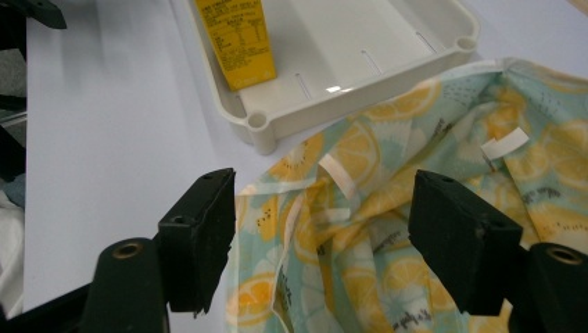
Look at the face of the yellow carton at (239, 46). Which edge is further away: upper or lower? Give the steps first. Normal (right, down, forward): [0.31, 0.82, -0.47]
Result: The lower edge.
